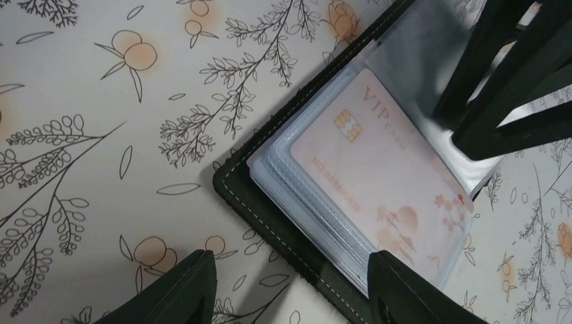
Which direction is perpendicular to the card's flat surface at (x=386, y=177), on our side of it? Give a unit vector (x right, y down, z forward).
[0.41, -0.14, -0.90]
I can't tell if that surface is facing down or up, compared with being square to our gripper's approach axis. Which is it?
up
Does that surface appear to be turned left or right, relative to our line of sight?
right
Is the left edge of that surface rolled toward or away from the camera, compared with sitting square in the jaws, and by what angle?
toward by 26 degrees
